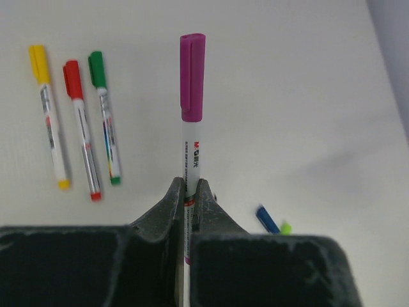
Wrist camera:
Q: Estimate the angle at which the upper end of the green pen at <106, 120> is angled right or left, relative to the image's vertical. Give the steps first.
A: Ends: upper <94, 50>; lower <118, 184>
Result: Left by 10°.
